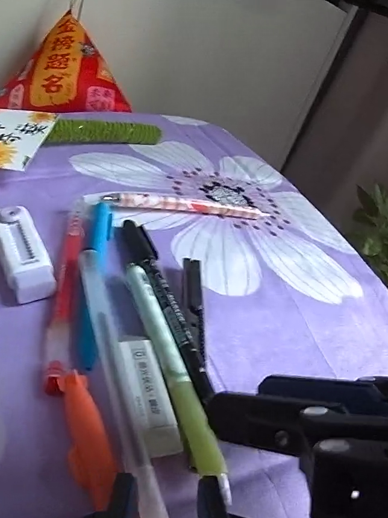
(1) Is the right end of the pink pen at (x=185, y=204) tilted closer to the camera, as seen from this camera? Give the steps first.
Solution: Ends: right (x=268, y=217); left (x=100, y=199)
Axis, left to right (right, down, forward): [0.88, 0.04, 0.48]
Result: no
